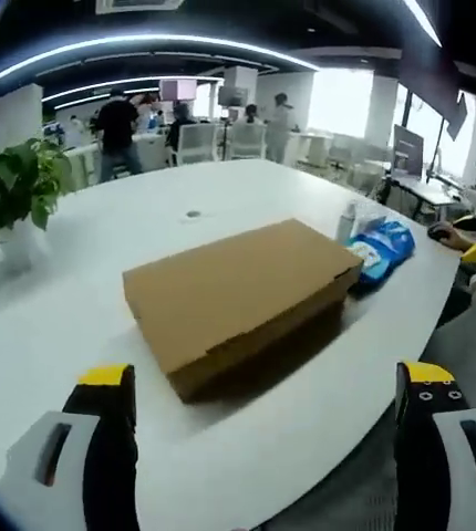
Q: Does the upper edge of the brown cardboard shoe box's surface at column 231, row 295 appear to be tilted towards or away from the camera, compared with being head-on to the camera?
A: Away
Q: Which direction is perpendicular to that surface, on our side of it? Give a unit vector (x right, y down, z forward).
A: [0.03, -0.79, -0.61]
